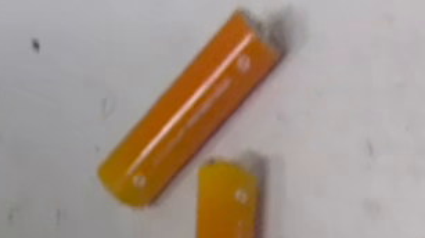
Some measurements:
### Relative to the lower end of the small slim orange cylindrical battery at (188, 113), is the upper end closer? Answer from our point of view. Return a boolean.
true

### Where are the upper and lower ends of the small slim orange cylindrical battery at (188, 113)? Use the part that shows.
(262, 31) and (114, 195)

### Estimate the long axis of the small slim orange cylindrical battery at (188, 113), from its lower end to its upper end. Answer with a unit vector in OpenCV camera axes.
x=0.67, y=-0.71, z=-0.21

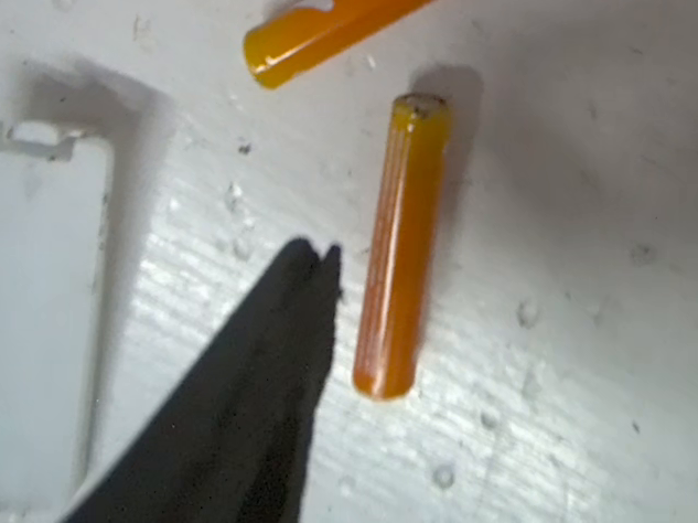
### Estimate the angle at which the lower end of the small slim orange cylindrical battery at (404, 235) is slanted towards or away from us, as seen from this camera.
24° away from us

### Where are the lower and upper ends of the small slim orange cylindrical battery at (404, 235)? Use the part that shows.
(381, 399) and (423, 94)

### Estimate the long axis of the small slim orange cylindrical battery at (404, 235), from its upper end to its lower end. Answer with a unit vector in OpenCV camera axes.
x=-0.10, y=0.90, z=0.43

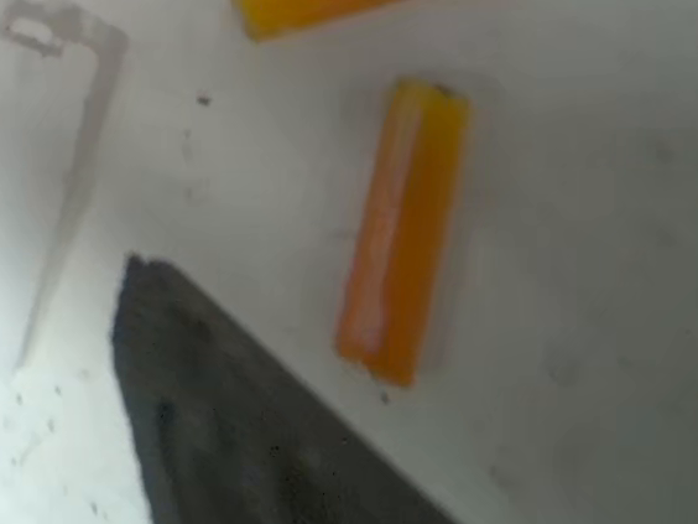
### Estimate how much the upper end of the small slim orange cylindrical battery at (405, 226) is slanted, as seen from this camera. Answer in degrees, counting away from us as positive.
-1

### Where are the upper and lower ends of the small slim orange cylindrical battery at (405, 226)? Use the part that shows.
(433, 84) and (374, 376)

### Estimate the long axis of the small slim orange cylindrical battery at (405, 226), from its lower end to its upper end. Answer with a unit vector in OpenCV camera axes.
x=0.30, y=-0.95, z=-0.07

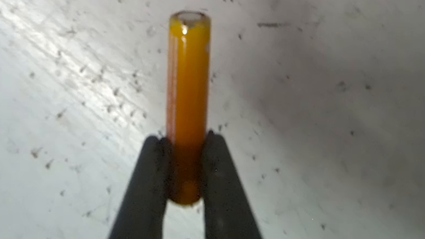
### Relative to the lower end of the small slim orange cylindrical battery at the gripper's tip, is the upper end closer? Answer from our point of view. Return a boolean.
true

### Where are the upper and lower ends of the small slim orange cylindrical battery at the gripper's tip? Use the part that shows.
(190, 11) and (185, 204)

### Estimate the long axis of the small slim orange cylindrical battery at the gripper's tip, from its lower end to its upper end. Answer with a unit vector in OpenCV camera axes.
x=0.04, y=-0.91, z=-0.41

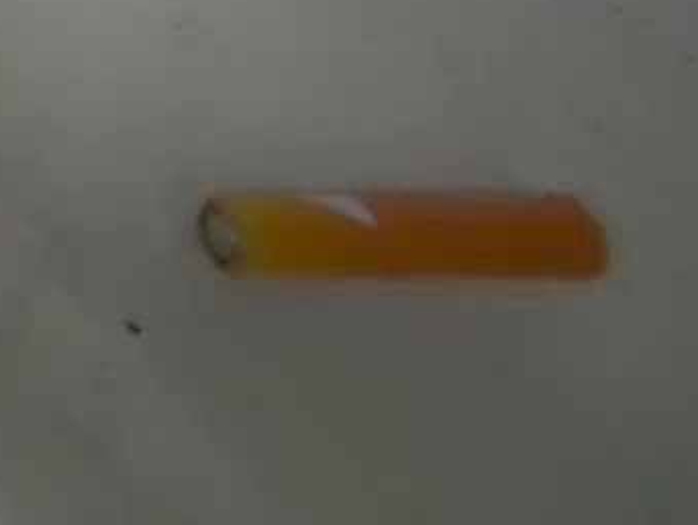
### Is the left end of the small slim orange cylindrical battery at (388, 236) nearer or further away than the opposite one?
nearer

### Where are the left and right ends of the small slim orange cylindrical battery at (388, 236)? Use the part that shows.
(200, 237) and (604, 236)

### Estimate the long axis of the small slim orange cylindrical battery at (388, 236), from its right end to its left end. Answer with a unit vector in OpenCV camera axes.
x=-0.85, y=0.12, z=-0.51

